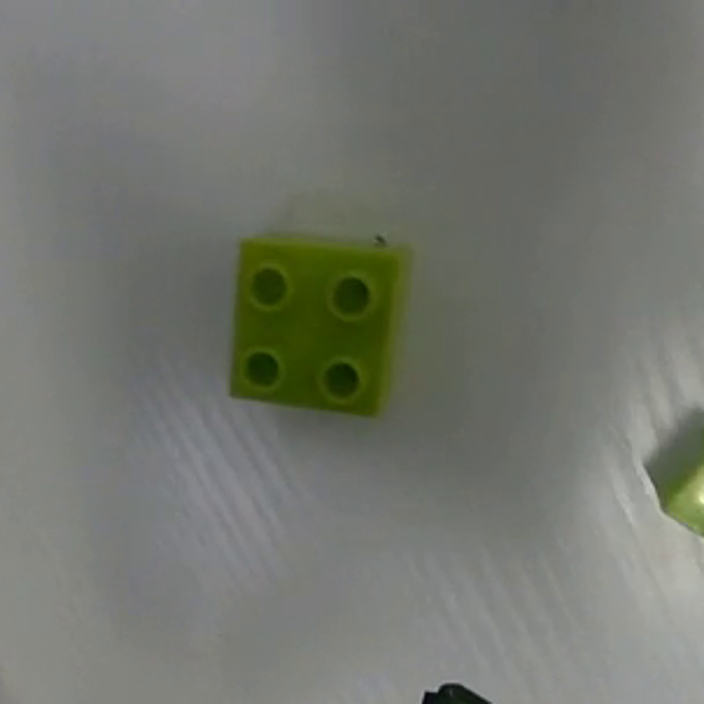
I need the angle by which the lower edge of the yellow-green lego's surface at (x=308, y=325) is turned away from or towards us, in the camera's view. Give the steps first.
Normal (right, down, forward): [-0.16, 0.15, -0.98]
Result: away from us by 7°
